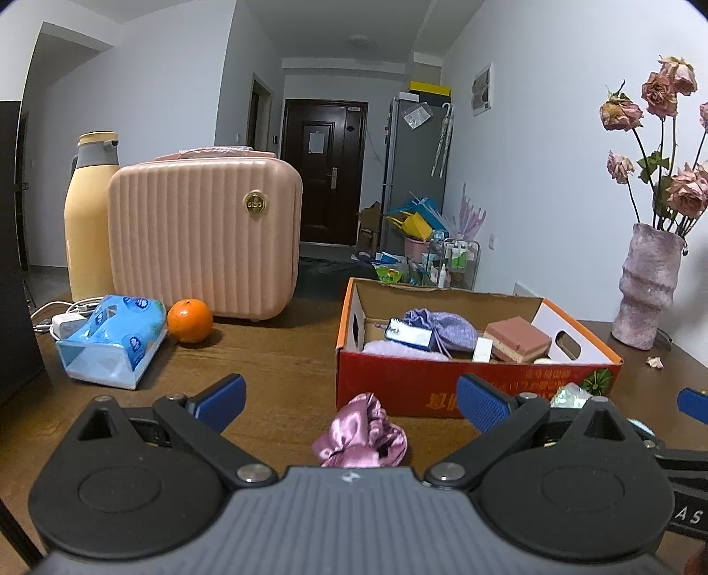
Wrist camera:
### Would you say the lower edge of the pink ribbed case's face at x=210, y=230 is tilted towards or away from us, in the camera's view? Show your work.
Normal (right, down, forward): (0.04, 0.32, -0.95)
Result: away

